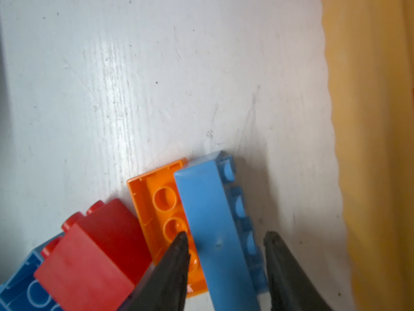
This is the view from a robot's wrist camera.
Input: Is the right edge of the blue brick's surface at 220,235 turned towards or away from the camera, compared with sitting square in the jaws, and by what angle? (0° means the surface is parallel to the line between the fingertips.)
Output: towards by 8°
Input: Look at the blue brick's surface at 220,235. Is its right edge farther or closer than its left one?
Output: closer
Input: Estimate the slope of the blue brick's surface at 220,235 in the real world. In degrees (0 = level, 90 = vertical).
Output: 3°
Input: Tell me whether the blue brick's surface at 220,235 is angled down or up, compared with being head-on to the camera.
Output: down
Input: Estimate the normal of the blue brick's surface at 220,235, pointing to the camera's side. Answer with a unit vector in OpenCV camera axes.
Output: (-0.20, 0.16, -0.97)
